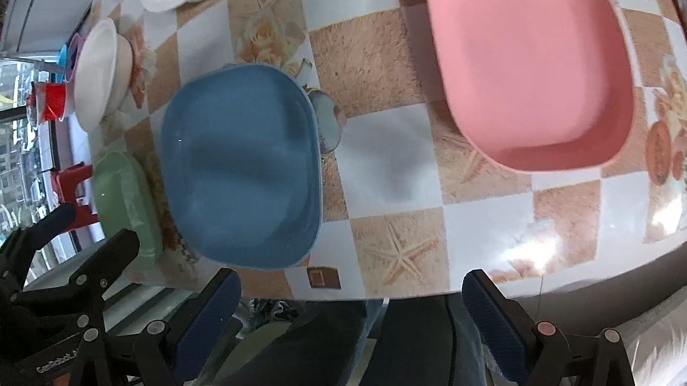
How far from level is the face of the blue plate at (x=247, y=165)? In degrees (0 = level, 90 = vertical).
1 degree
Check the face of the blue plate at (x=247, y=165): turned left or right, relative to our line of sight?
left
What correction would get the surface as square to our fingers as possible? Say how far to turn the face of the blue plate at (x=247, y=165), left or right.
turn it 13 degrees right
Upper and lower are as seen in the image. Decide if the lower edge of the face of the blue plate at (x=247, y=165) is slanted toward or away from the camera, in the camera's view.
away
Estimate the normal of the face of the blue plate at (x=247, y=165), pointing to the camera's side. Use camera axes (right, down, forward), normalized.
(-0.25, 0.23, -0.94)
